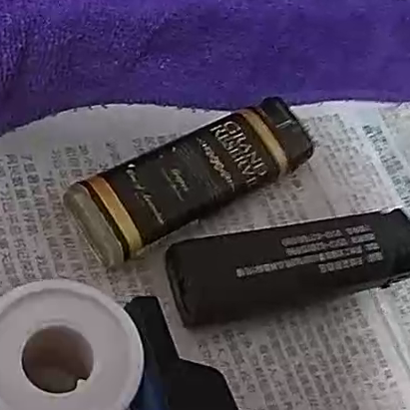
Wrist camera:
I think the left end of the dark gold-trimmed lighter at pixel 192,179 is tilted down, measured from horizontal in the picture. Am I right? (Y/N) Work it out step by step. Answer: Ends: left 80,236; right 301,120
Result: Y
